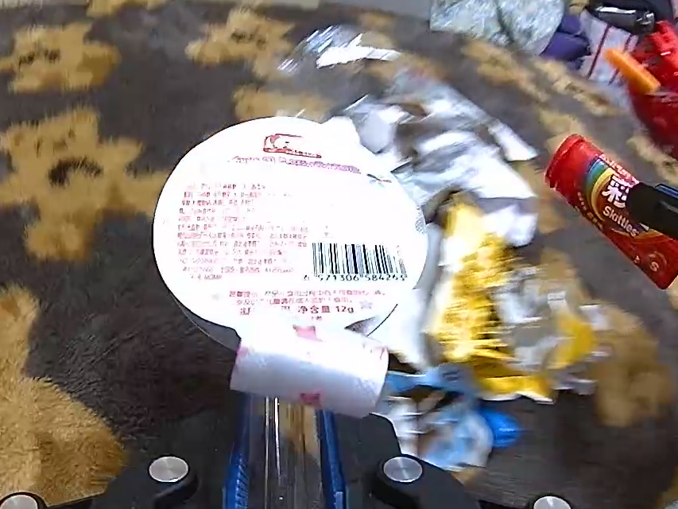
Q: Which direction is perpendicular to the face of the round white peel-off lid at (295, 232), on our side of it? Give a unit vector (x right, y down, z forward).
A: x=0.19, y=-0.54, z=-0.82
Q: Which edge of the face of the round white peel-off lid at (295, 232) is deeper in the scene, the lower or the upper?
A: upper
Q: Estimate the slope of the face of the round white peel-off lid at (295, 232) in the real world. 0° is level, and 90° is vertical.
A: 10 deg
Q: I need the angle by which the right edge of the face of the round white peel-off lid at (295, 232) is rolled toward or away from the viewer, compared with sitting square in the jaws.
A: 5 deg away
